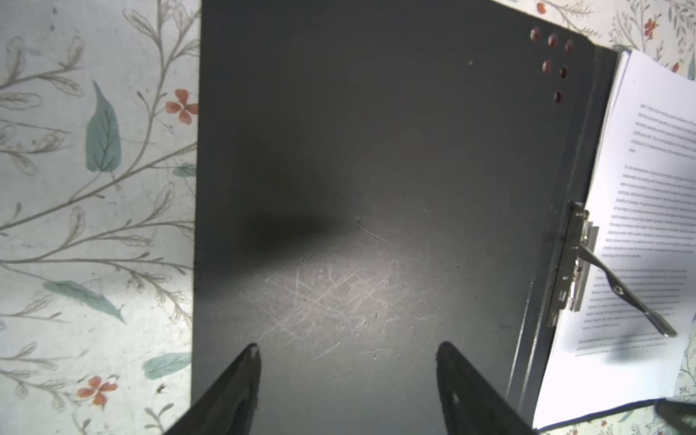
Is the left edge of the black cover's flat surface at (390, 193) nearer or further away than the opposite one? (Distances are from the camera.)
nearer
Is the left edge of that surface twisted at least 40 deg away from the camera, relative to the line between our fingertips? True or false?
false
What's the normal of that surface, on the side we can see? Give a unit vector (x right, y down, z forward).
(0.27, 0.17, -0.95)
